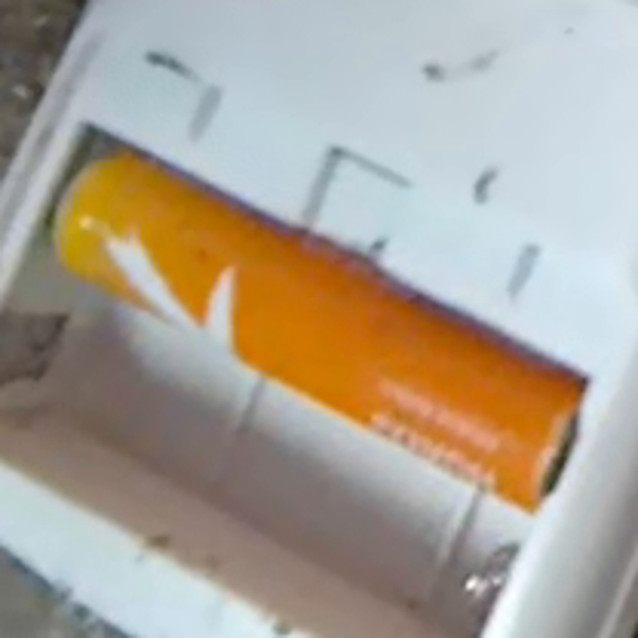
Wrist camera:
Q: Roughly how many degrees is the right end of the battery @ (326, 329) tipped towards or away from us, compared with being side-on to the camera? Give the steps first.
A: Ends: right (567, 460); left (65, 188)
Axis, left to right (right, down, forward): x=0.74, y=0.46, z=-0.50
Result: towards us by 30 deg
